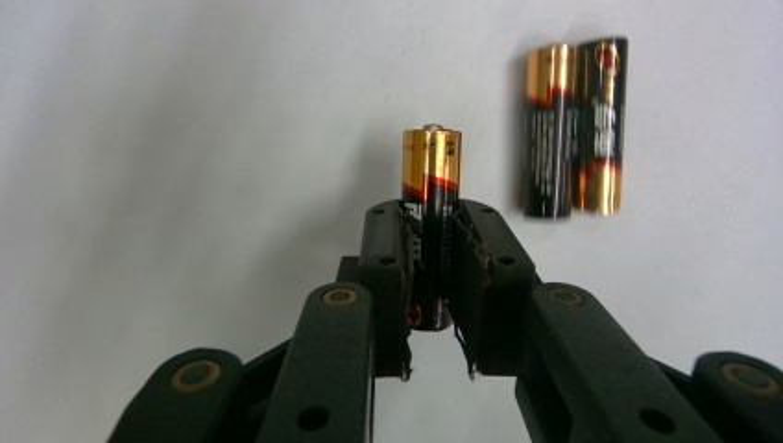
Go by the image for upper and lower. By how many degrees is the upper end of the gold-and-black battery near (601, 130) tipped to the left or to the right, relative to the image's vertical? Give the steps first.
Ends: upper (604, 38); lower (598, 214)
Result: 2° right
